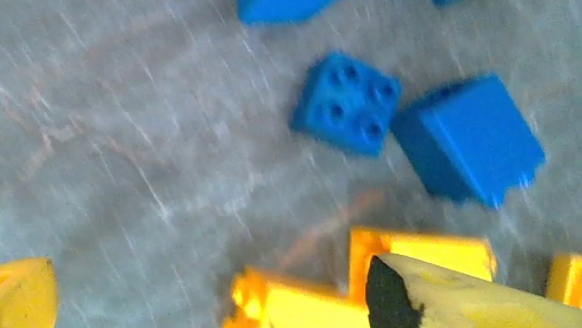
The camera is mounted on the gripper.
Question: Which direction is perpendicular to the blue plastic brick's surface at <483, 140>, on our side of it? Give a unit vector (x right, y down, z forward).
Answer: (0.33, -0.01, -0.94)

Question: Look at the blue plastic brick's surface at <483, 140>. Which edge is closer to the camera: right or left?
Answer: left

